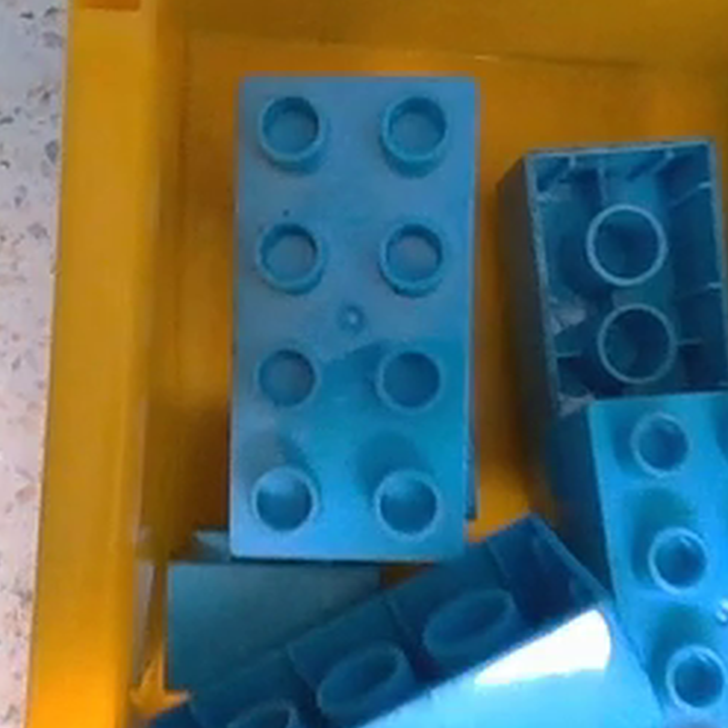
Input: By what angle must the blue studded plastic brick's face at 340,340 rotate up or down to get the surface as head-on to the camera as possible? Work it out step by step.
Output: Normal (right, down, forward): x=0.05, y=-0.11, z=-0.99
Result: turn it 7° down
